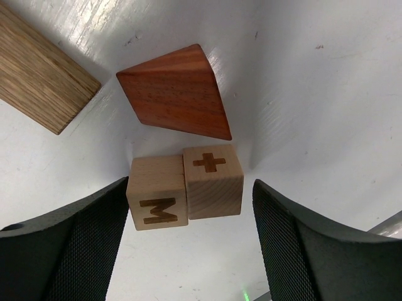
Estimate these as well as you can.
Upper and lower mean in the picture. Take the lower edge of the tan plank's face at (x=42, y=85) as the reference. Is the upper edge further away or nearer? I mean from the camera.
Nearer

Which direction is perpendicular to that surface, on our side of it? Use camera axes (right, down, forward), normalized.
x=0.11, y=0.55, z=-0.83

